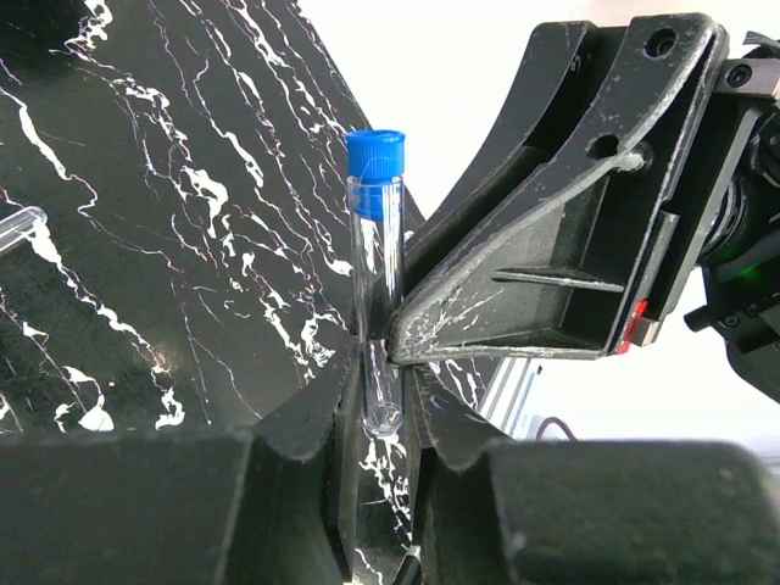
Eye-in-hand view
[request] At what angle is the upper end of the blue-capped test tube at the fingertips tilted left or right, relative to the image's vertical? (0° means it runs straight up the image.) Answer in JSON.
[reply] {"direction": "left", "degrees": 1}
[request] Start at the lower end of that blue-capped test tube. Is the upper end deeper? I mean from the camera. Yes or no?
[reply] no
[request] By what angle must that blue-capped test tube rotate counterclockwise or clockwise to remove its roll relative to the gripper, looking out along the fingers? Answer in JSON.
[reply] {"turn": "clockwise", "degrees": 1}
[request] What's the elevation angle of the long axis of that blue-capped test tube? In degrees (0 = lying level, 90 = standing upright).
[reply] 33 deg
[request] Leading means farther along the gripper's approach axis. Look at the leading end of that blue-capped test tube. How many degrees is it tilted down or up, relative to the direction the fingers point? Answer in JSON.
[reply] {"direction": "up", "degrees": 69}
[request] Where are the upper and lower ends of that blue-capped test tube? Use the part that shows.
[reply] 374,130 and 379,435
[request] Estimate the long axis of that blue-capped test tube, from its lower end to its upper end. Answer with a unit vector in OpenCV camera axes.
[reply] x=0.00, y=-0.89, z=-0.46
